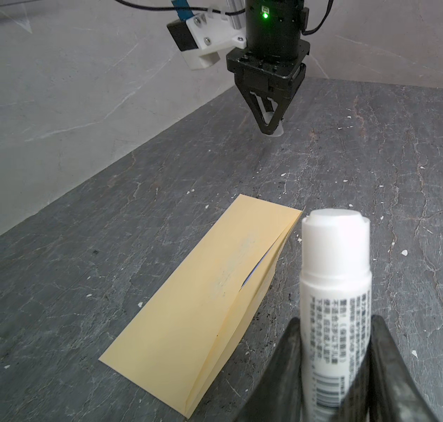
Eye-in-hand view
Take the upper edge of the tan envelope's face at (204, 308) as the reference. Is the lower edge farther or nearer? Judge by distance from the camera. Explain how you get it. Normal (right, down, forward): (-0.38, -0.67, -0.64)
Result: Nearer.
